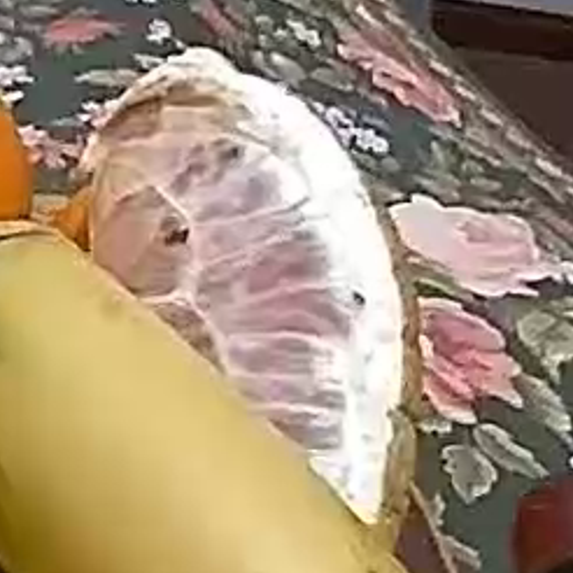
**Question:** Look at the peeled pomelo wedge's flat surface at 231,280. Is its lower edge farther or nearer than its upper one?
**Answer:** nearer

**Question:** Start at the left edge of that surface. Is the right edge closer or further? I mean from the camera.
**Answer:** closer

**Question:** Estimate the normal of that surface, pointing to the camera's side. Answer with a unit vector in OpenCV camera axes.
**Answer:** [-0.23, -0.43, -0.87]

